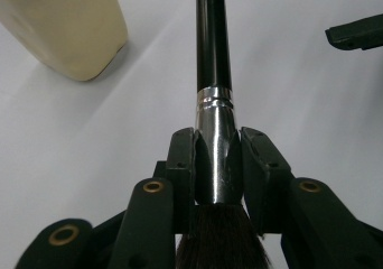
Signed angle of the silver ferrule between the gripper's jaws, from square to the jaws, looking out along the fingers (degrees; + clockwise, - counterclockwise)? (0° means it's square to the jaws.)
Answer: -2
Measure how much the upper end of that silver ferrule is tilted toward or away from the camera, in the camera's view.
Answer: away from the camera by 10°
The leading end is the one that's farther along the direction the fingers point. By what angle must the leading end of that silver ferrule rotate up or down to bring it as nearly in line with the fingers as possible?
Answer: turn it down by 61°
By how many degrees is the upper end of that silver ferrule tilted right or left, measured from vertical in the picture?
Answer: left by 3°
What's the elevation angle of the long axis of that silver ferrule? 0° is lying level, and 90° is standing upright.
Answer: 11°
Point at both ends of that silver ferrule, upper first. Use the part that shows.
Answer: <214, 87> and <220, 203>
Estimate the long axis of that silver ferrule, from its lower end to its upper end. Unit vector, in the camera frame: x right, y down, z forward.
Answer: (-0.02, -0.98, 0.20)
